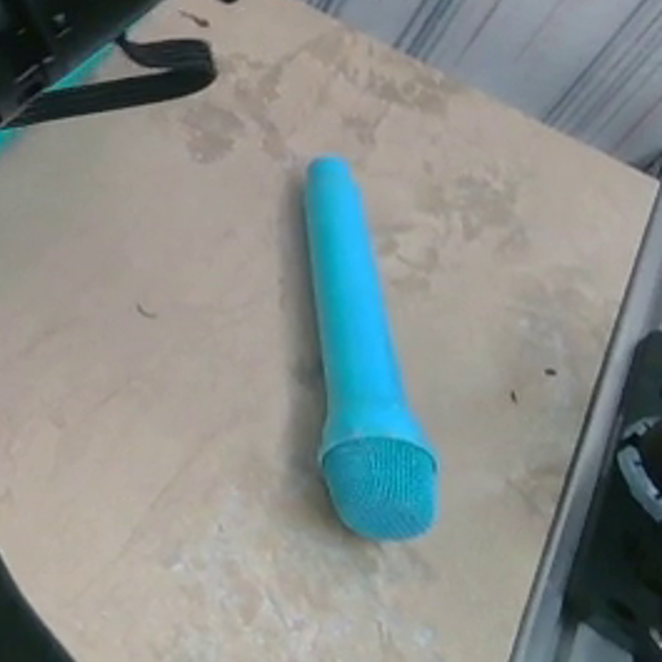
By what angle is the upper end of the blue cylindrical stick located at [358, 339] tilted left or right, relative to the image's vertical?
Left by 10°
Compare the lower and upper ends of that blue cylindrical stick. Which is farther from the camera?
Upper
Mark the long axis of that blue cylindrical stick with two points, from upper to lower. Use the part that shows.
[325, 158] and [394, 538]
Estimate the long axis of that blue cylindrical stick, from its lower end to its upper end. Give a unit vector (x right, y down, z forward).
(-0.08, -0.75, 0.66)
